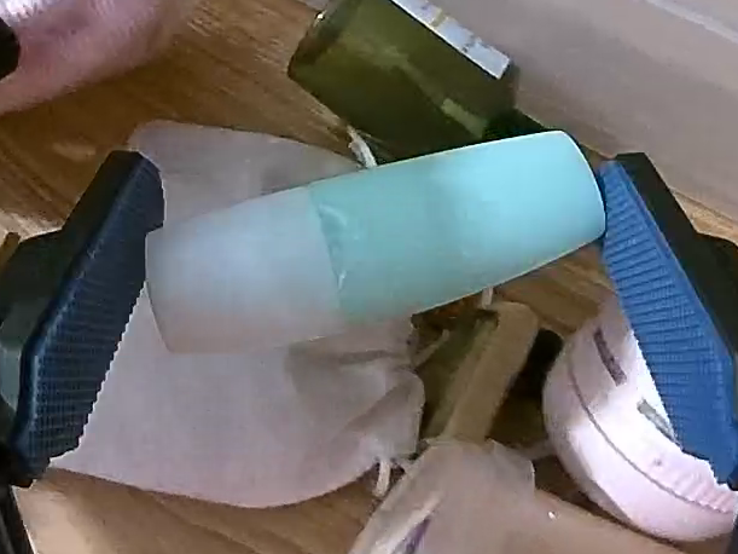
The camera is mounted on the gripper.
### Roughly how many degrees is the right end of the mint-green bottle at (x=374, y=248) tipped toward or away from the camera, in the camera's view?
9 degrees away

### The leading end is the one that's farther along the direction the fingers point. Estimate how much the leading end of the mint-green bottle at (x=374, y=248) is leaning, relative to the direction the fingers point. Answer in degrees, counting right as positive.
74

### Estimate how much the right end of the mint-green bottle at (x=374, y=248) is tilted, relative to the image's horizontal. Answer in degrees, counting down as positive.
-16

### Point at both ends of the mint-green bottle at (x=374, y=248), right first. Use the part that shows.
(x=595, y=177) and (x=149, y=301)

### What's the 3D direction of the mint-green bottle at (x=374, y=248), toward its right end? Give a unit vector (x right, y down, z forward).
[0.95, -0.28, 0.12]

